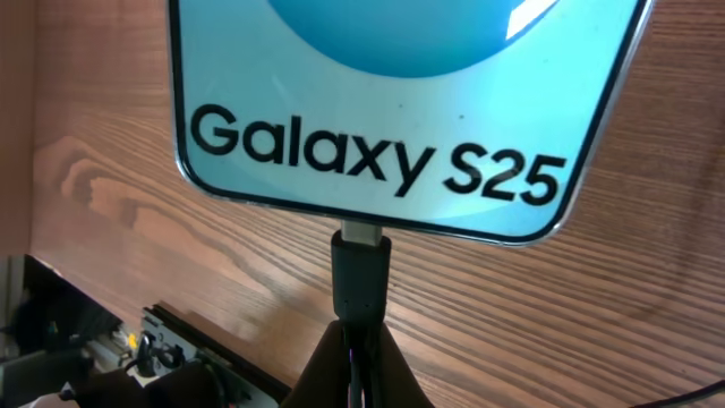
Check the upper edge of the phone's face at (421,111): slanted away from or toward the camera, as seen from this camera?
Toward.
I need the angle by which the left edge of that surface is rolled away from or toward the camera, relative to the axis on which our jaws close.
6 deg away.
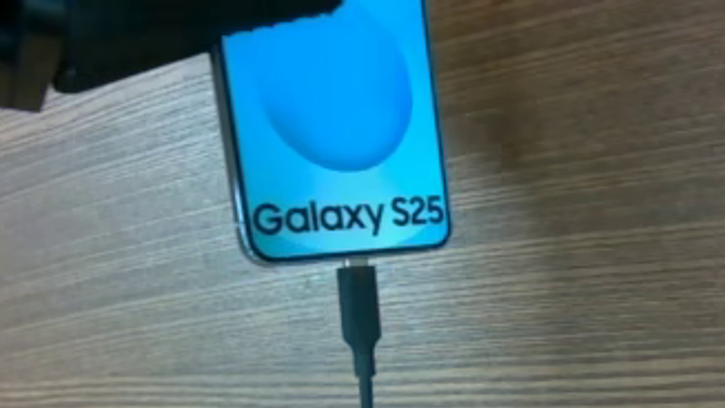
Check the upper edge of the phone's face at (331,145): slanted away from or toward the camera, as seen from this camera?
Away.
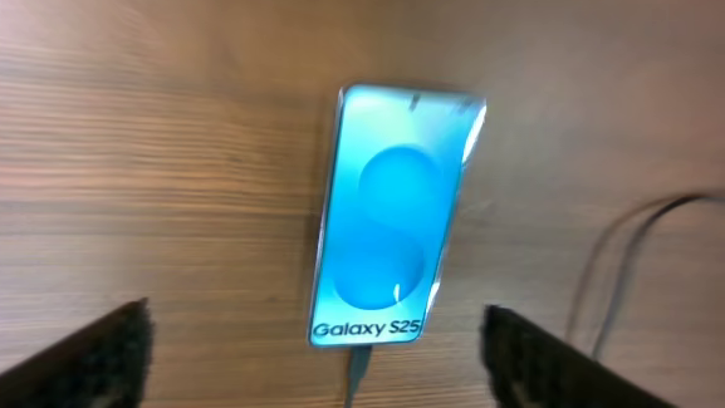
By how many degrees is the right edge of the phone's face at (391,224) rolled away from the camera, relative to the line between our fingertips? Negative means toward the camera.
11
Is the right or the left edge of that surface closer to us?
Left.
